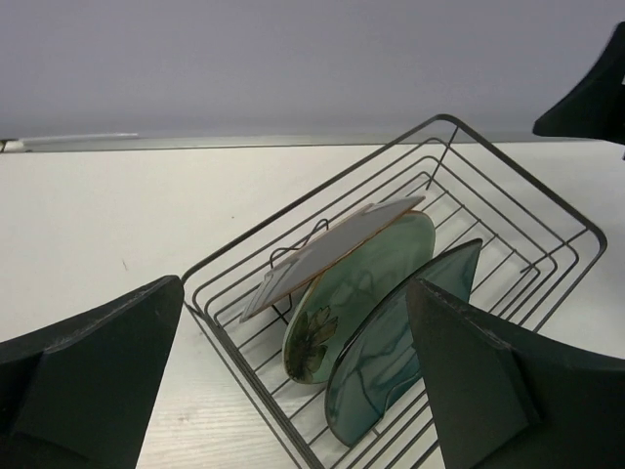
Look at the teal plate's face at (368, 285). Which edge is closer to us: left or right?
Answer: left
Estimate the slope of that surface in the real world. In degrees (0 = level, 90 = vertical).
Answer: 66 degrees
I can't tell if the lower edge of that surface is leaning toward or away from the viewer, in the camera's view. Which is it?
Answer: away
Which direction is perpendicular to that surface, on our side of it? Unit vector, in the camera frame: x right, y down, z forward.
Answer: x=0.57, y=0.45, z=-0.69
